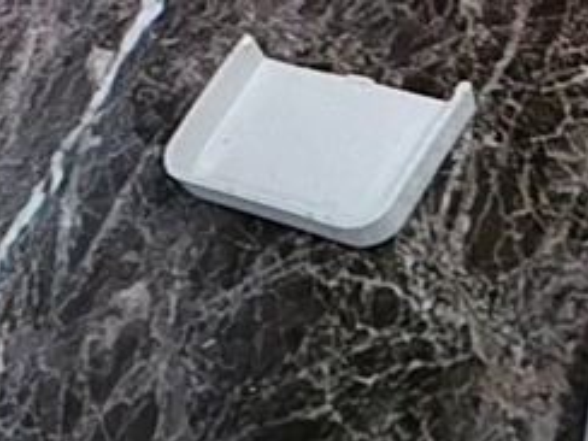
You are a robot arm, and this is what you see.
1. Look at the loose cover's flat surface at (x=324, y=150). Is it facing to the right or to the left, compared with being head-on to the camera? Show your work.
Normal (right, down, forward): [-0.37, -0.50, -0.78]
Result: Left
